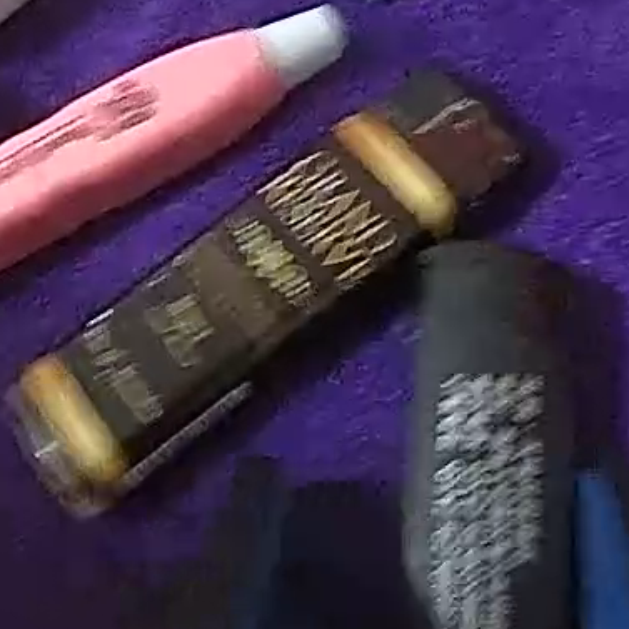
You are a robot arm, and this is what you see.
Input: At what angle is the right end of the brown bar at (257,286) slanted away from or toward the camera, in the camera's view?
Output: away by 6 degrees
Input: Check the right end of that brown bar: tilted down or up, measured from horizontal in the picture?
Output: up
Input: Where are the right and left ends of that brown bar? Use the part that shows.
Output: (486,103) and (32,471)
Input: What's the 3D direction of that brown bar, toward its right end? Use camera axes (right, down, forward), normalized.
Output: x=0.77, y=-0.63, z=0.12
